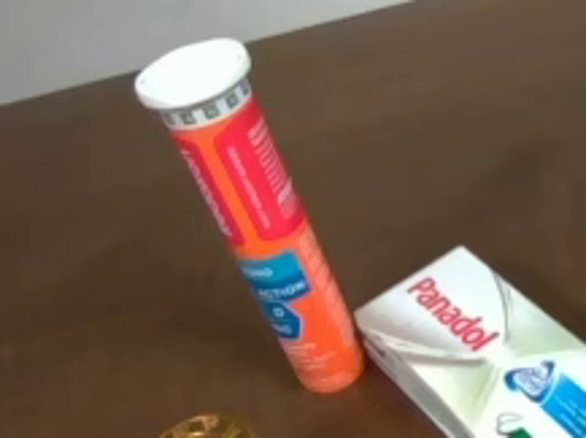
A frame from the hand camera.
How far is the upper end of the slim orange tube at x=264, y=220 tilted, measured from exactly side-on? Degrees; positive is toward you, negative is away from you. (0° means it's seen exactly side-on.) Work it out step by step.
Ends: upper x=178, y=48; lower x=347, y=384
Axis, lower to upper (right, down, forward): (-0.34, -0.73, -0.59)
Result: 37
